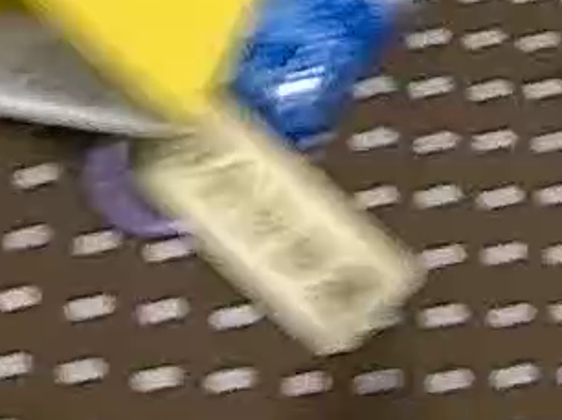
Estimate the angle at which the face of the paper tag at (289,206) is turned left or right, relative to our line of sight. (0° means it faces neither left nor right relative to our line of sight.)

7° right

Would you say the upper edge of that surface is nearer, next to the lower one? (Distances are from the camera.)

no

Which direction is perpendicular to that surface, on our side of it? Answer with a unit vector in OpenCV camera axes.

(0.12, -0.17, -0.98)

